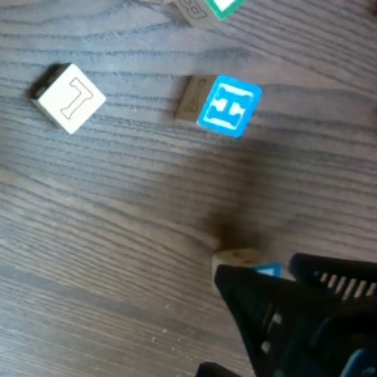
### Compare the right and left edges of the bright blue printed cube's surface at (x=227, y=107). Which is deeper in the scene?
Right

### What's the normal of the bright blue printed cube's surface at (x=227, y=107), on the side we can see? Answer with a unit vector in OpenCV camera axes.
x=0.43, y=0.25, z=-0.87

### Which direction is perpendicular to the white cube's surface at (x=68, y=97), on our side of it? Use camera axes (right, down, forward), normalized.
x=0.43, y=0.24, z=-0.87

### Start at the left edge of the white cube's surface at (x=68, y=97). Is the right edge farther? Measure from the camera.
Yes

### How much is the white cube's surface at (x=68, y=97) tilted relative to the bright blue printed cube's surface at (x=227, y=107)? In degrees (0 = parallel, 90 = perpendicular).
1°

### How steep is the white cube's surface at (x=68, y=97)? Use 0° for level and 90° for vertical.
1°

